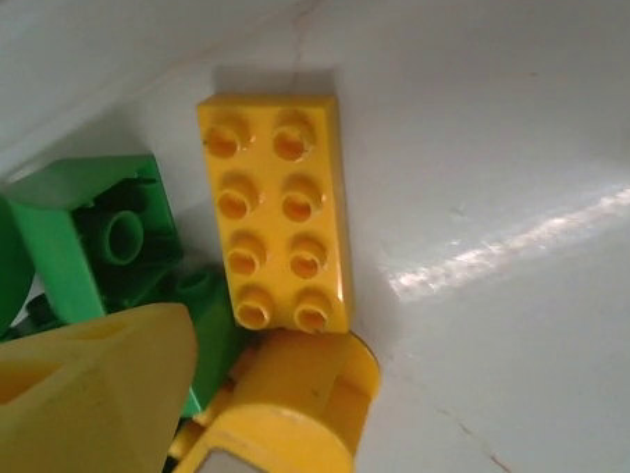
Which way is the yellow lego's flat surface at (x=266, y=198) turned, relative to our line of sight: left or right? Left.
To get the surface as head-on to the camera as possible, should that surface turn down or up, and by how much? Turn it up by 26 deg.
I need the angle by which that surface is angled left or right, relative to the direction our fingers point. Left by 5 deg.
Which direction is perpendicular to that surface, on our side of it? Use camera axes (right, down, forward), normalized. [-0.30, 0.47, -0.83]
